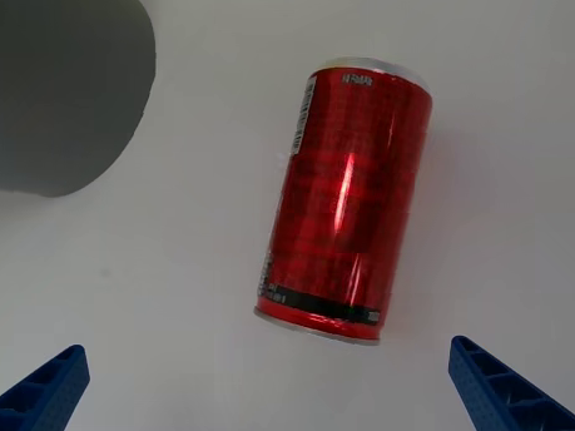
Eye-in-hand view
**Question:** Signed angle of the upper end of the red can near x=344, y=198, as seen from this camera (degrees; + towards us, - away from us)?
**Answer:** -8

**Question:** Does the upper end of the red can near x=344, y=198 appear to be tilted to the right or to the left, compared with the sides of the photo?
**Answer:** to the right

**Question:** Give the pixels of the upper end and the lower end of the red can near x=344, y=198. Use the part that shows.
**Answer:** x=372, y=59 and x=317, y=332

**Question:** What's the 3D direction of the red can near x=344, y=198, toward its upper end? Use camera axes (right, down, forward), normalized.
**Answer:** x=0.21, y=-0.98, z=0.08

